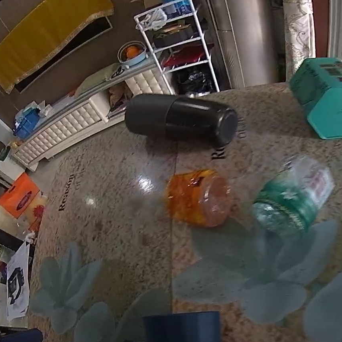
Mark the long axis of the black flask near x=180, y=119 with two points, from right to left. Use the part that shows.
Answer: x=236, y=129 and x=124, y=113
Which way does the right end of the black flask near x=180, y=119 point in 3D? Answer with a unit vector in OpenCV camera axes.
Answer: [0.82, 0.23, -0.53]
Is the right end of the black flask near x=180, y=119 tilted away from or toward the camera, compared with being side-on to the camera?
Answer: toward the camera
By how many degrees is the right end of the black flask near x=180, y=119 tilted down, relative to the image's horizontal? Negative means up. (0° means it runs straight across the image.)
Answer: 8
